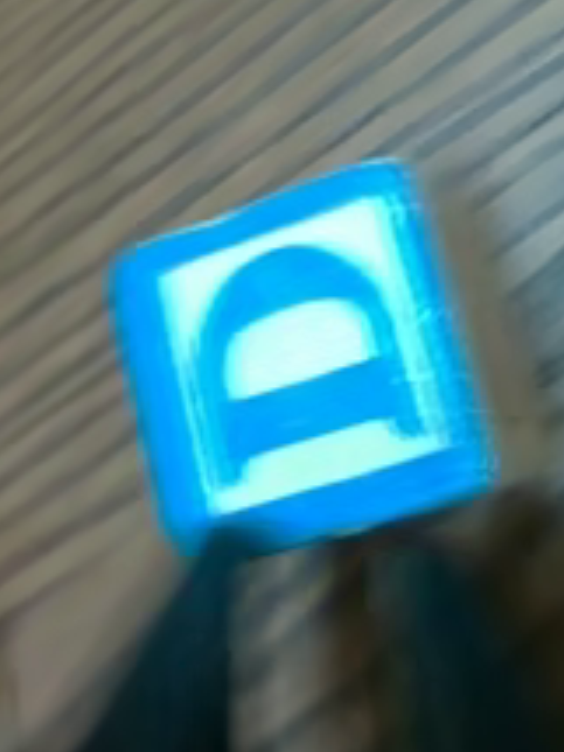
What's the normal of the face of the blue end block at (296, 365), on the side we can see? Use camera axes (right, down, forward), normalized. (-0.37, 0.01, -0.93)
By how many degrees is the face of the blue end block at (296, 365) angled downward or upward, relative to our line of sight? 0°.
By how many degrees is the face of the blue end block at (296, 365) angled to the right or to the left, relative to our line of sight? 21° to the left.
